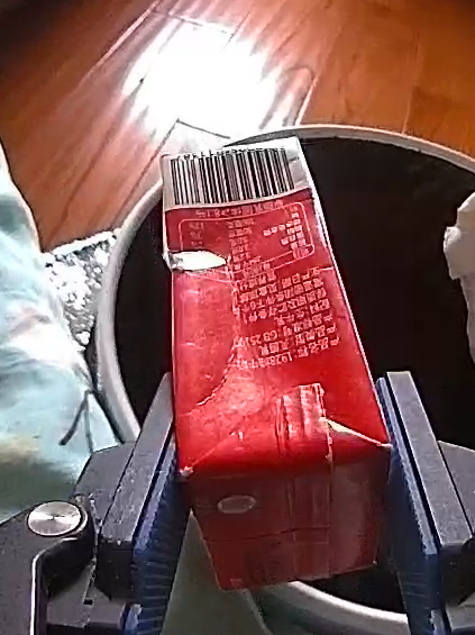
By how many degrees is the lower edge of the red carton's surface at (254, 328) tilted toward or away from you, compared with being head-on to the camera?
38° toward
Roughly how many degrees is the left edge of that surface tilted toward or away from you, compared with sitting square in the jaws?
5° away
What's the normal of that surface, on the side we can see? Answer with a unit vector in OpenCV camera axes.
[-0.12, -0.63, -0.77]
